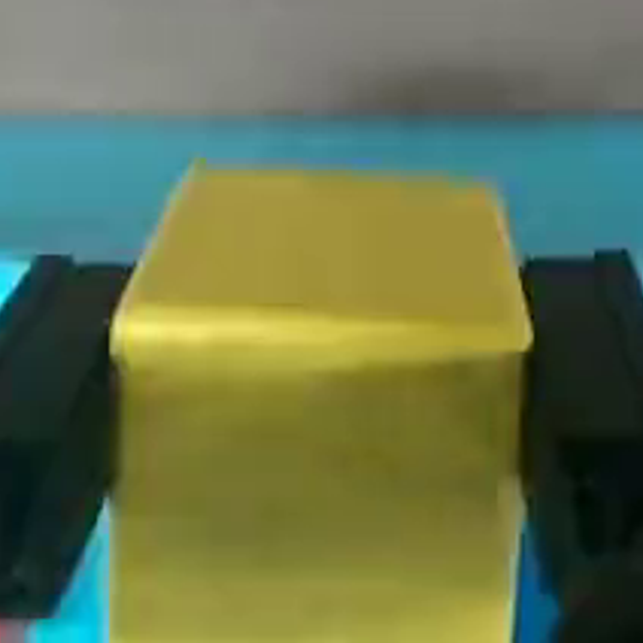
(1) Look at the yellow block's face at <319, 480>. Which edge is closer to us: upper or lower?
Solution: upper
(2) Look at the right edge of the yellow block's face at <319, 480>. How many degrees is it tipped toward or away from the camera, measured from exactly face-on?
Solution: 5 degrees toward
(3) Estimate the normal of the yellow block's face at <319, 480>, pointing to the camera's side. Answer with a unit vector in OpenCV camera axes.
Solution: [-0.08, 0.49, -0.87]
